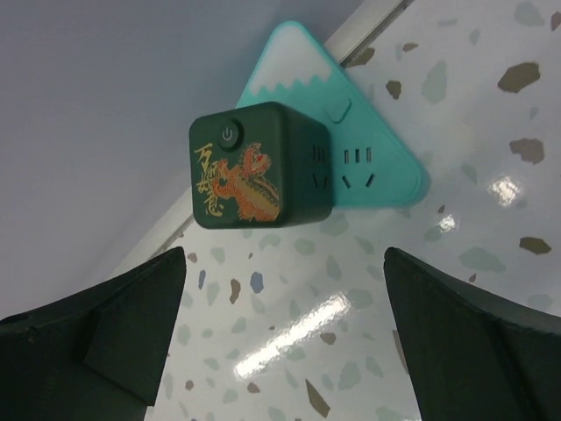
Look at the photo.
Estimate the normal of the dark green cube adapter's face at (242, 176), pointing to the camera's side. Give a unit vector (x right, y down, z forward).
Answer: (-0.45, 0.02, -0.89)
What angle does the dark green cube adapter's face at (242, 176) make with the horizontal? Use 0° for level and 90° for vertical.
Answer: 2°
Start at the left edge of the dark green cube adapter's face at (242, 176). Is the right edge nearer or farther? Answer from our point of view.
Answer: Nearer
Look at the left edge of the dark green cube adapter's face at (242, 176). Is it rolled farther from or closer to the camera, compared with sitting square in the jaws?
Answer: Farther
